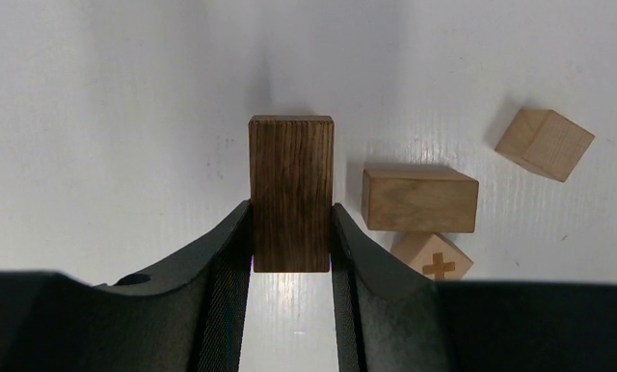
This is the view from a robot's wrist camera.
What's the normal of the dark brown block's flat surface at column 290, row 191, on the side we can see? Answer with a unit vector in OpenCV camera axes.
(0.03, 0.29, -0.96)

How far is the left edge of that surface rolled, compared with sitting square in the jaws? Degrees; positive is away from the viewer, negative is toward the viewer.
-2

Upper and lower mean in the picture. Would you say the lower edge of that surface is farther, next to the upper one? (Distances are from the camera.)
yes

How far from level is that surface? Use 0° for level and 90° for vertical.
4 degrees

